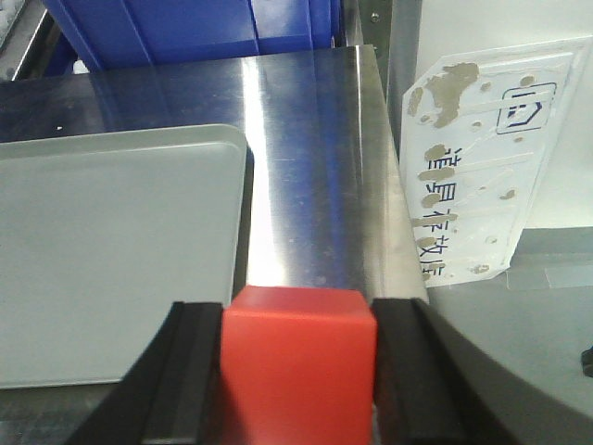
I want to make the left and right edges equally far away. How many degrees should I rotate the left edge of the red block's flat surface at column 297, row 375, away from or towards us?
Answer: 0 deg
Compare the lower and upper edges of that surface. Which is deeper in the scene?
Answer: lower
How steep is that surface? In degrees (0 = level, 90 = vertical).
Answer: 46 deg
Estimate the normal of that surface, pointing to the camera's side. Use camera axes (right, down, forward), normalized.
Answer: (0.01, 0.08, -1.00)
